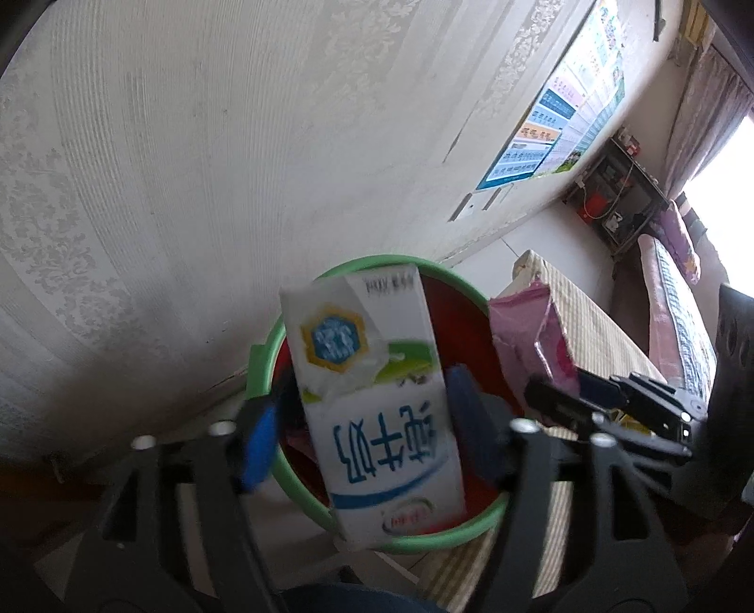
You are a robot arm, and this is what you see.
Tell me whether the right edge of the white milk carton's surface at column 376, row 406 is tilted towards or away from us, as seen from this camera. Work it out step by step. Normal (right, down, forward): x=0.18, y=-0.16, z=-0.97
Result: away
